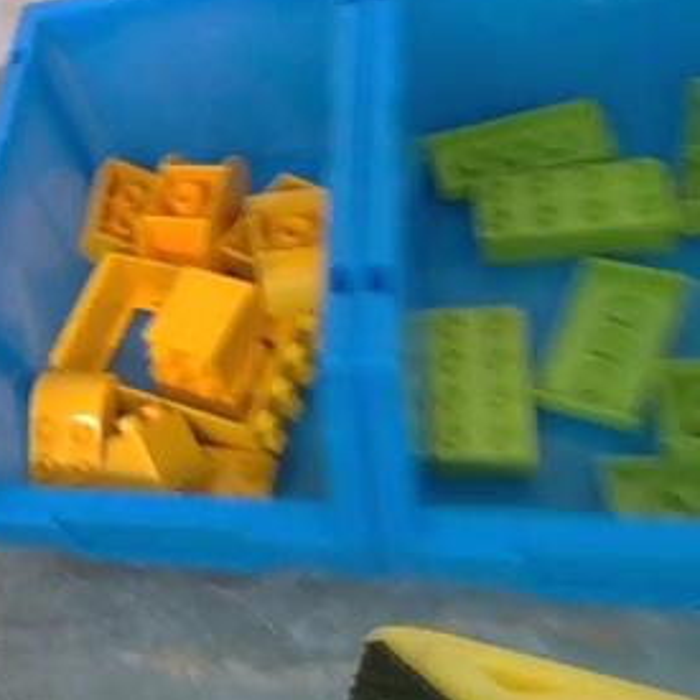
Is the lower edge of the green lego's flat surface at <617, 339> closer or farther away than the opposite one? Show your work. Normal (right, down, forward): [-0.25, -0.50, -0.83]
Result: Closer.
